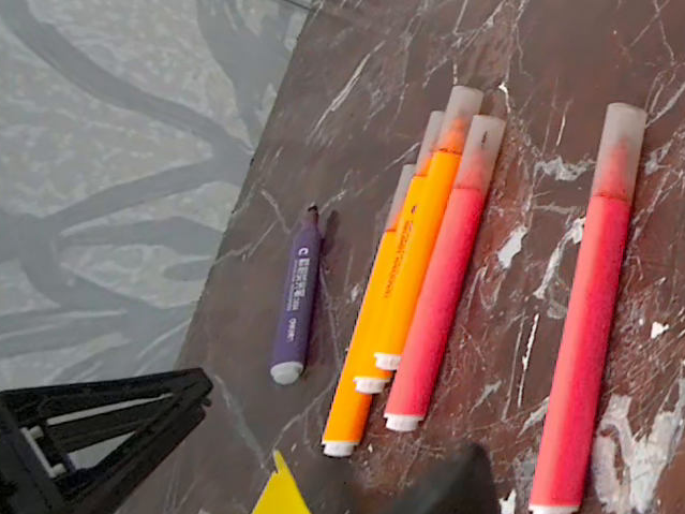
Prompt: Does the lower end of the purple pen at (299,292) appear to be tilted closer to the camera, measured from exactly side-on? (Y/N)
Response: Y

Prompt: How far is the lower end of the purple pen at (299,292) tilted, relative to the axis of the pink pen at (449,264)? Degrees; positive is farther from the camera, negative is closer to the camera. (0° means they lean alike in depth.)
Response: -33

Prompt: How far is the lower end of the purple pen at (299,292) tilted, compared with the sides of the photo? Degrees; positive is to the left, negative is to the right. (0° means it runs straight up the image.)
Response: 9

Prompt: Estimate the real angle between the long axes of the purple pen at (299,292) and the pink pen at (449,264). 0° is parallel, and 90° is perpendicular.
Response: 34 degrees

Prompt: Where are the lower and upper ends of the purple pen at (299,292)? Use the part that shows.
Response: (286,384) and (312,206)

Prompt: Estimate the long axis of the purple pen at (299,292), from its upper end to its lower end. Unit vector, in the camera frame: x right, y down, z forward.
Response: x=-0.03, y=0.78, z=-0.62

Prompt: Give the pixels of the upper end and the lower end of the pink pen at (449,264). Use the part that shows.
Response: (490,116) and (403,431)

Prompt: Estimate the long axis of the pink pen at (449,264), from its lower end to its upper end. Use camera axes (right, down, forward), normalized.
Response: x=0.24, y=-0.97, z=0.11

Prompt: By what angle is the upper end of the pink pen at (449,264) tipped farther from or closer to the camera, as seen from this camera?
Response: 7 degrees farther

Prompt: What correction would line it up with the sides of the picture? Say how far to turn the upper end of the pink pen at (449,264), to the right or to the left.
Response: turn it 15 degrees left

